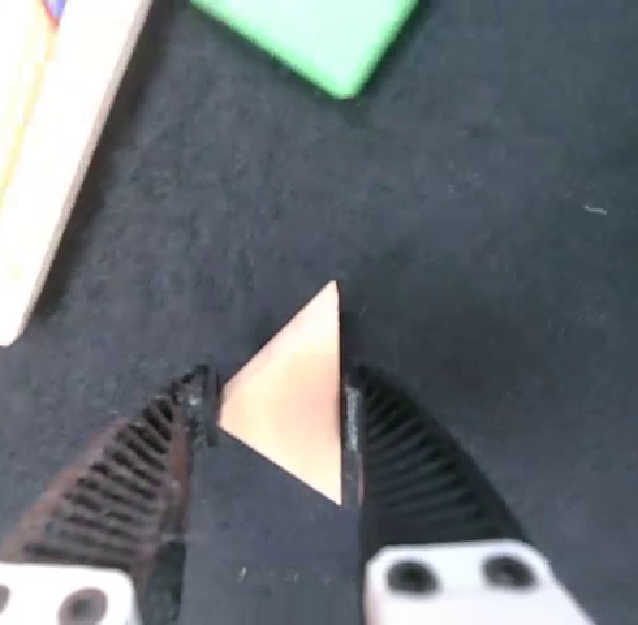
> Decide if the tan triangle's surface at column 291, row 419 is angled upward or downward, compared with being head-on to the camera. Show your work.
Normal (right, down, forward): [0.02, 0.29, -0.96]
Result: Down
